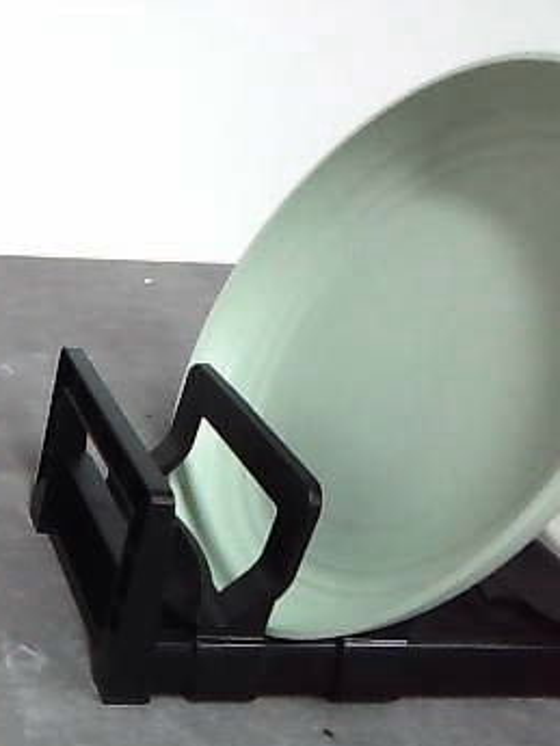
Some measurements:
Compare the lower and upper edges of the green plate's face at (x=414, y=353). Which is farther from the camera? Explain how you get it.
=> Normal (right, down, forward): x=-0.71, y=-0.26, z=-0.65
Result: the upper edge
